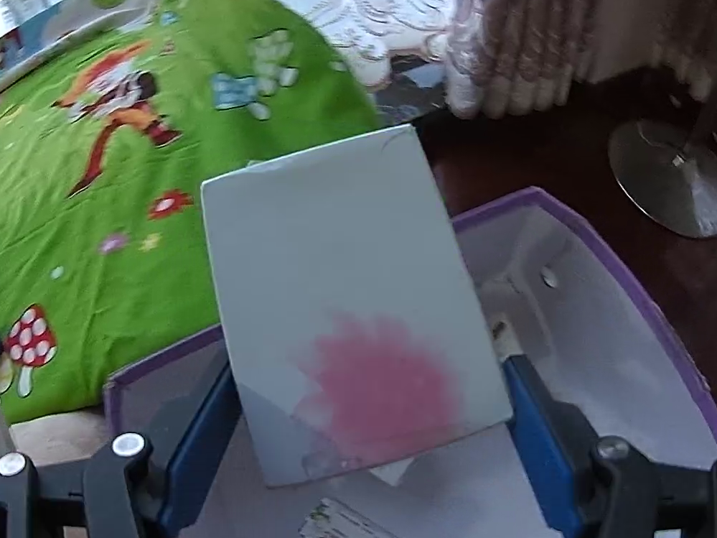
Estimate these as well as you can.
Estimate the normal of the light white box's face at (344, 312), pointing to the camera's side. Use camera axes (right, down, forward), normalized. (-0.03, -0.25, -0.97)
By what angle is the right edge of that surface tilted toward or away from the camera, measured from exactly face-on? Toward by 4°
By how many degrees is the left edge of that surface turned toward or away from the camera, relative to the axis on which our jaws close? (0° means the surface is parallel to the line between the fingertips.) 0°
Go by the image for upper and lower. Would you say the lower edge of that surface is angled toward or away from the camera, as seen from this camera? Toward
